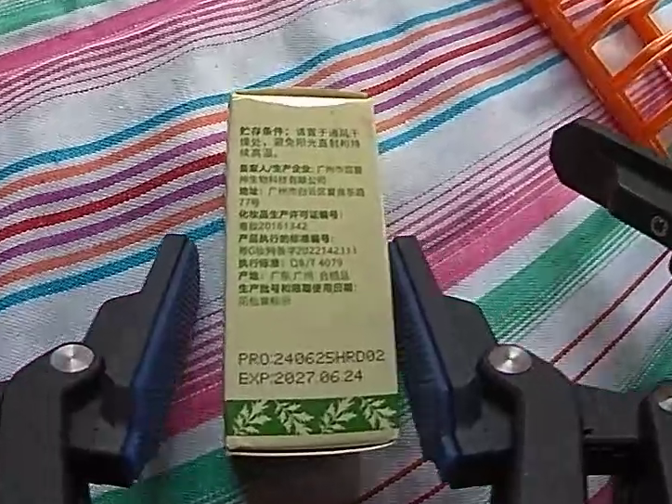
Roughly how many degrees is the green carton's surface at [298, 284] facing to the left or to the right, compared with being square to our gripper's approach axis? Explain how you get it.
Normal (right, down, forward): x=0.17, y=-0.25, z=-0.95
Fingers: x=-0.09, y=-0.51, z=0.86
Result: Right by 7°.

